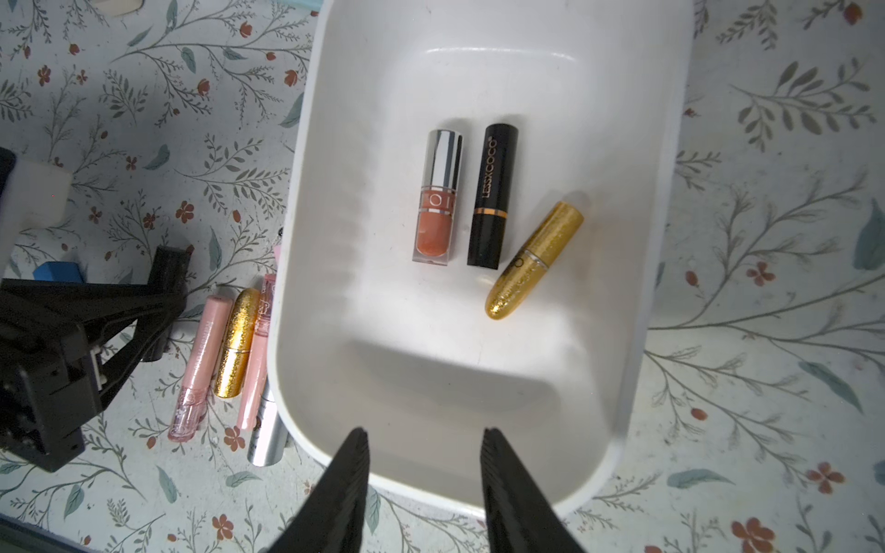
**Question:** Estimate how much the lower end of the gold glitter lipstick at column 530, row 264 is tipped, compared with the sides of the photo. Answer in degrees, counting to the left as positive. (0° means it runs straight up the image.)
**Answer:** 37

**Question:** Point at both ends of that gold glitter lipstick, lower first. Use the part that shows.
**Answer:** column 490, row 317 and column 573, row 207

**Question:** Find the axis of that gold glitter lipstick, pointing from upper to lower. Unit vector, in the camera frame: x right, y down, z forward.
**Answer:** (-0.61, 0.79, 0.10)

